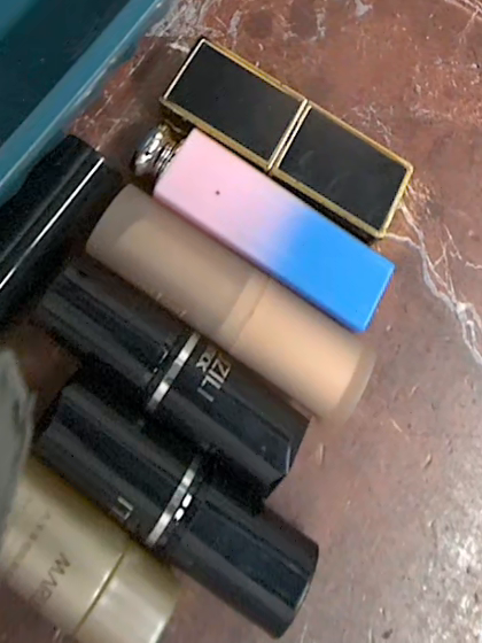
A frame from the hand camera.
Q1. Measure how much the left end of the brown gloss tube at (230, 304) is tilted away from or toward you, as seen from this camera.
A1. 0 deg

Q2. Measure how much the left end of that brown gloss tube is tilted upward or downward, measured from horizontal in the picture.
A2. up by 36 deg

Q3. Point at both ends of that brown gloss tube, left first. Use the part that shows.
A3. (104, 212) and (360, 398)

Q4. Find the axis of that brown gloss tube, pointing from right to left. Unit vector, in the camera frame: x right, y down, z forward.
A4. (-0.84, -0.55, -0.02)

